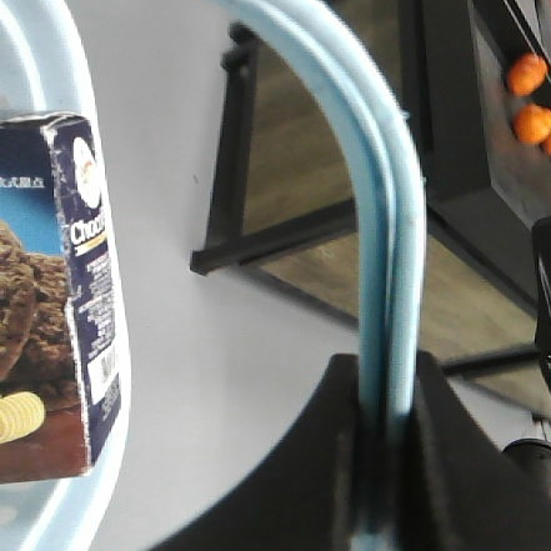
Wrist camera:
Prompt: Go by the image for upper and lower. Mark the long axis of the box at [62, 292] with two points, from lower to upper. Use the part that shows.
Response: [69, 476] and [56, 113]

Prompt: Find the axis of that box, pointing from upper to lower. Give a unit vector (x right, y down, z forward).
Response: (-0.02, 0.97, 0.25)

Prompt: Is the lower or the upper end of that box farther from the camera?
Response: Lower.

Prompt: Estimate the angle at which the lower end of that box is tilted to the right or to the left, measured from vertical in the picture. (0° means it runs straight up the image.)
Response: 2° right.

